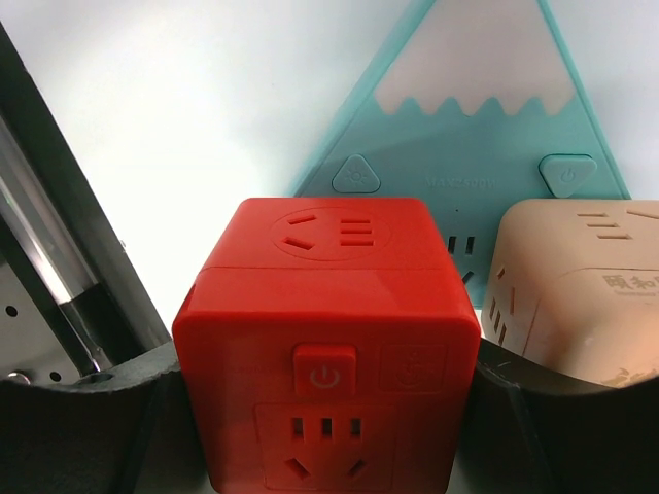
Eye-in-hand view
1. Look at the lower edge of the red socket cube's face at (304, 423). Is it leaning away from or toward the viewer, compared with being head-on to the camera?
Away from the viewer
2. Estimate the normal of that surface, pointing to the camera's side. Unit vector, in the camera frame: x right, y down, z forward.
[-0.01, 0.41, -0.91]
